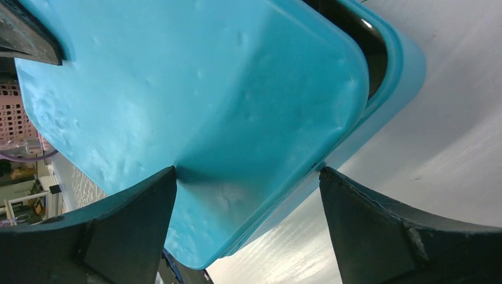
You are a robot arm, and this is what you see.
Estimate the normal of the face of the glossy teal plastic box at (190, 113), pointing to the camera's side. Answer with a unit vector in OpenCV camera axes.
(-0.44, 0.38, -0.81)
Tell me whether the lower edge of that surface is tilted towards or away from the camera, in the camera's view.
away from the camera
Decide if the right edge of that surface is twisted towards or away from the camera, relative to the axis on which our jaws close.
towards the camera
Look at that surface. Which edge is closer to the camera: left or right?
the right edge
